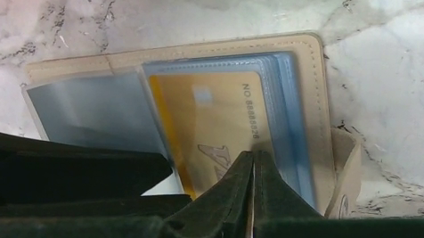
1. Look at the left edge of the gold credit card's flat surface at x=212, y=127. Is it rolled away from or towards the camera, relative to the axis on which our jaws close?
Away from the camera.
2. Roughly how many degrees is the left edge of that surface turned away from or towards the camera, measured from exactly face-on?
31° away from the camera.
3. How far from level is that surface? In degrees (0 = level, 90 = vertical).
3°.
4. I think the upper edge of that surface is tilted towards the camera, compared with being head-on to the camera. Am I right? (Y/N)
Y
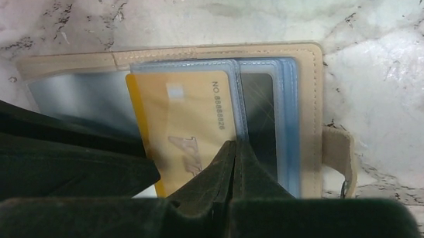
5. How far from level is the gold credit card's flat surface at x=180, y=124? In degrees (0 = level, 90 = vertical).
1°.
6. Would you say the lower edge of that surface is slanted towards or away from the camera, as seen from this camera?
Away from the camera.
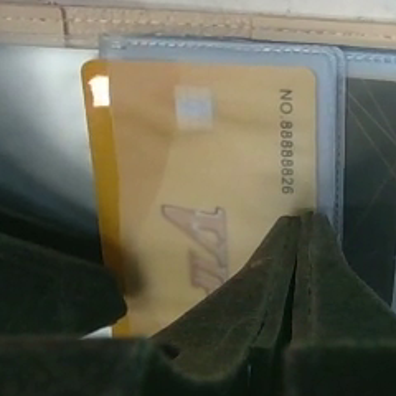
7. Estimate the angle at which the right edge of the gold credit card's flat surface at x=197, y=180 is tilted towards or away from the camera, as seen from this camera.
18° towards the camera.
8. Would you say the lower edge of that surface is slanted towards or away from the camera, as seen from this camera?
Away from the camera.
